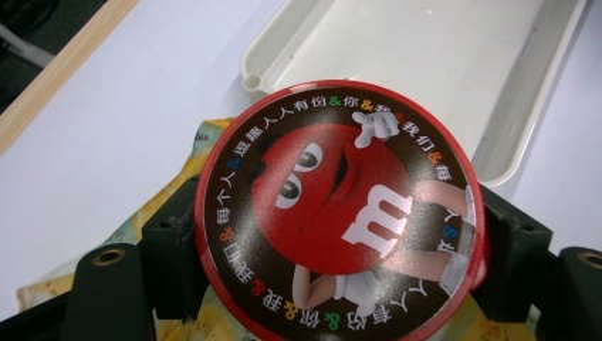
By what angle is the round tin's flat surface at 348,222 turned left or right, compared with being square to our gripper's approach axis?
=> left by 3 degrees
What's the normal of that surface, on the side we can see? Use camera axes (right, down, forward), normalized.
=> x=-0.05, y=-0.29, z=-0.96
